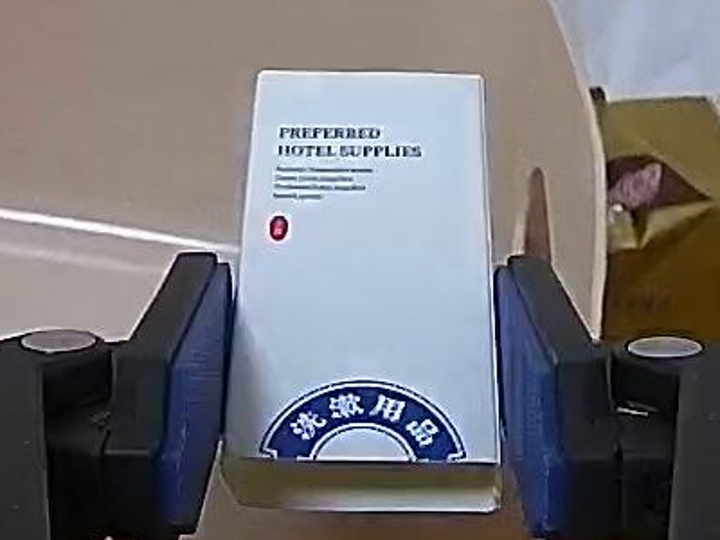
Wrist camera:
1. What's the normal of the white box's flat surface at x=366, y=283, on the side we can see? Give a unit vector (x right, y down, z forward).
(-0.01, -0.54, -0.84)
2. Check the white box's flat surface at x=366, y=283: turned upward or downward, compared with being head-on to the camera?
Up
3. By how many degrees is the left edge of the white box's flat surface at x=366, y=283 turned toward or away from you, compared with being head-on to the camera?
0°
